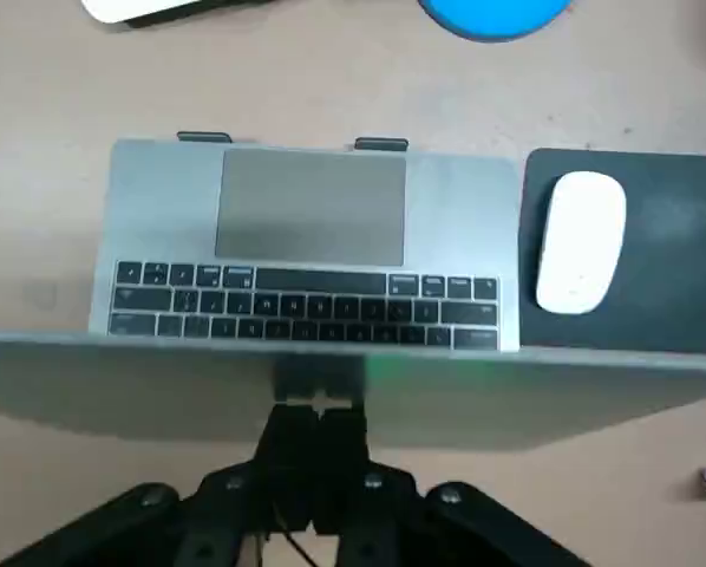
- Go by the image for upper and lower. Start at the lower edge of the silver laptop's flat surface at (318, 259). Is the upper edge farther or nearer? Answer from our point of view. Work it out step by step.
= Normal (right, down, forward): x=0.04, y=-0.13, z=-0.99
Result: farther
